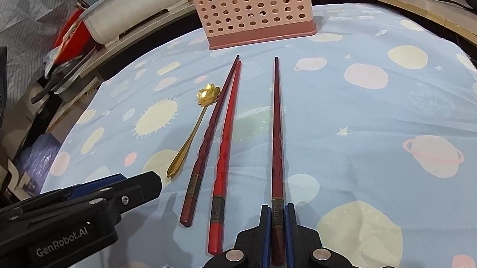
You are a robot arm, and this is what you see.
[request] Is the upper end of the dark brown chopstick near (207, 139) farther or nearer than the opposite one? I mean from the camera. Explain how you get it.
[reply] Ends: upper (238, 55); lower (185, 226)
Axis, lower to upper (right, down, forward): (0.14, -0.71, 0.69)
Result: Farther
